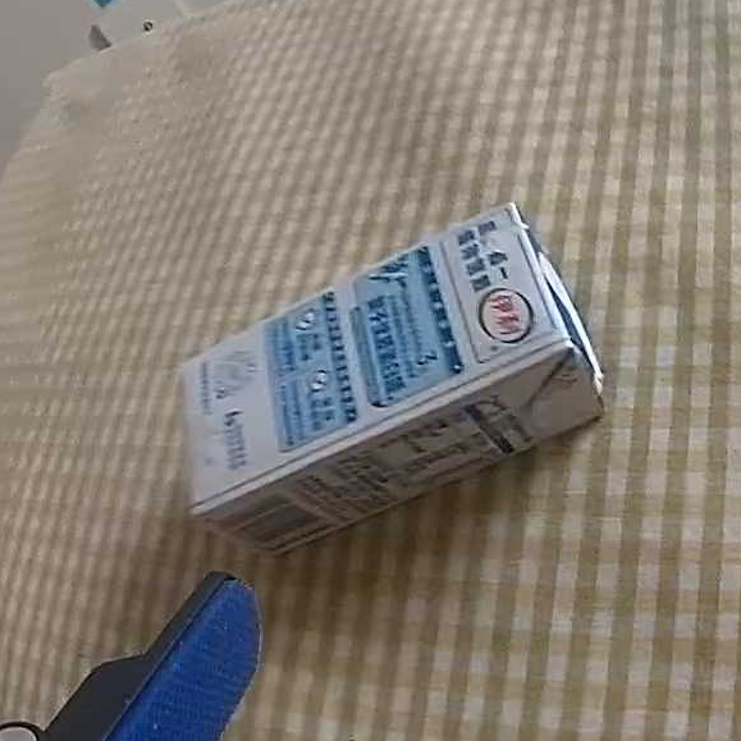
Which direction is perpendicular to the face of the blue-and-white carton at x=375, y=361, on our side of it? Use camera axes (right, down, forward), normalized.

(-0.46, -0.44, -0.77)

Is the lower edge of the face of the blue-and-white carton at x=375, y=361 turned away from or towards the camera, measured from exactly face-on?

Towards the camera

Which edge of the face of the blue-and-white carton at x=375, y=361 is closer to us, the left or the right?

The right edge

